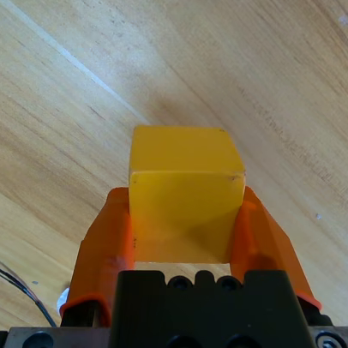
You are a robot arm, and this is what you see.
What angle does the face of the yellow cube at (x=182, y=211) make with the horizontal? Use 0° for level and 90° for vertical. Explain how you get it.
Normal (right, down, forward): (0.03, 0.49, -0.87)
Up: (0.03, 0.43, -0.90)
Result: 4 deg
